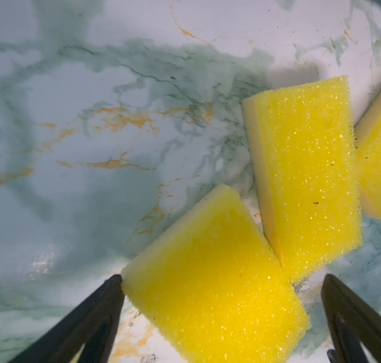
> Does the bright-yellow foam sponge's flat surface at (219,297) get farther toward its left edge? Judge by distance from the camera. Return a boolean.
False
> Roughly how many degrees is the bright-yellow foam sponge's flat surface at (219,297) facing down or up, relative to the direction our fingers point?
Up by 22 degrees
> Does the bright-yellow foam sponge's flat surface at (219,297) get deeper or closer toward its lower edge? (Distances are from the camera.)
Deeper
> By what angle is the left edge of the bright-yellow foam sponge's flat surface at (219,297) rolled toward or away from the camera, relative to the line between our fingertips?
Toward the camera by 22 degrees
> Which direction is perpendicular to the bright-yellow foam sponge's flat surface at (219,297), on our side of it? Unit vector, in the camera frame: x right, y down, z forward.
(0.24, 0.14, -0.96)
